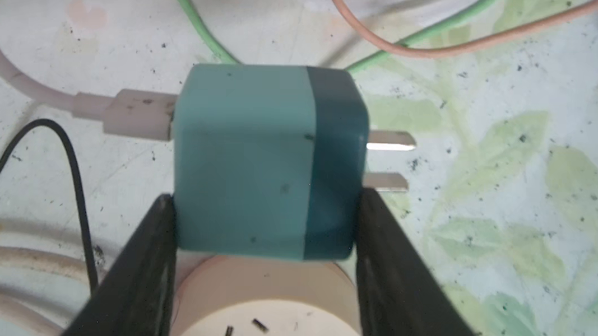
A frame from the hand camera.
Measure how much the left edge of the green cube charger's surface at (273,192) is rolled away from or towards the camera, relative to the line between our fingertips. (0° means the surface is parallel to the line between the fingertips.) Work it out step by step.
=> Normal (right, down, forward): x=0.06, y=0.54, z=-0.84
Line between the fingertips: x=1.00, y=-0.02, z=0.09
Result: 1 deg away from the camera
